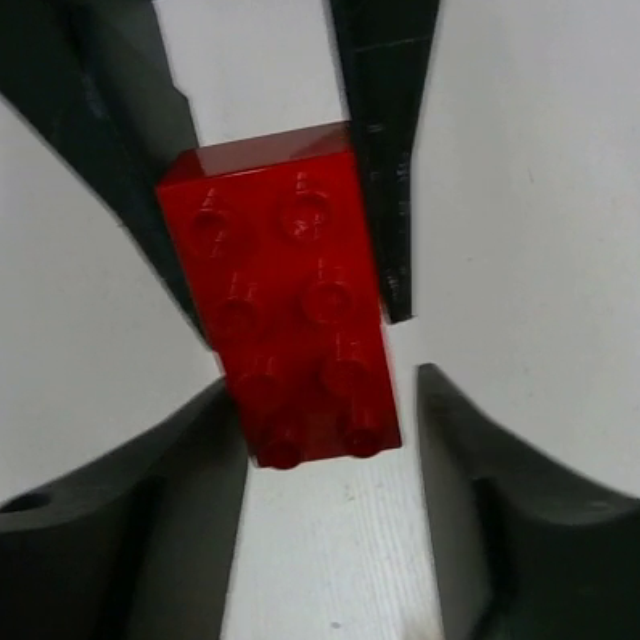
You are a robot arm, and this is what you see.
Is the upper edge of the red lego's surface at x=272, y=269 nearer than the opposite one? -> yes
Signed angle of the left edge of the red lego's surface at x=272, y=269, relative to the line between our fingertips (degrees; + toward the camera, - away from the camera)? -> 2
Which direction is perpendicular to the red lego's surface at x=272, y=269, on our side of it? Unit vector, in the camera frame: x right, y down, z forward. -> x=-0.02, y=0.49, z=-0.87
